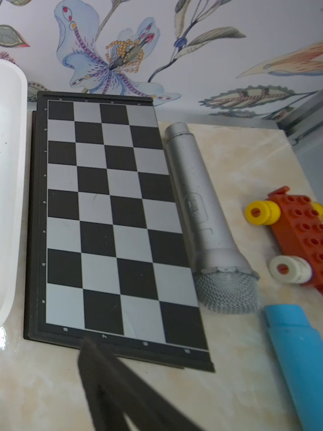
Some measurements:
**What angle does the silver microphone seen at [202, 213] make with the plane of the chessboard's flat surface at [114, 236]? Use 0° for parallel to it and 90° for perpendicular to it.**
5°

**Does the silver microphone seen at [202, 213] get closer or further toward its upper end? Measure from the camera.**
further

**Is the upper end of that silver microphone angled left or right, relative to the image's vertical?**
left

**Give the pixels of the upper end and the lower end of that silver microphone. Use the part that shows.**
[174, 123] and [233, 313]

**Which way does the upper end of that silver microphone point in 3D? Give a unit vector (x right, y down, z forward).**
[-0.16, -0.85, 0.51]

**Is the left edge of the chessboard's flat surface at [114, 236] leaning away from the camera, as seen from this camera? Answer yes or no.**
no

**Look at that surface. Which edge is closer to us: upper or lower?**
the lower edge

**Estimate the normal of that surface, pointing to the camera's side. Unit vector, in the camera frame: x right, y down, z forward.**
[0.51, -0.44, -0.74]

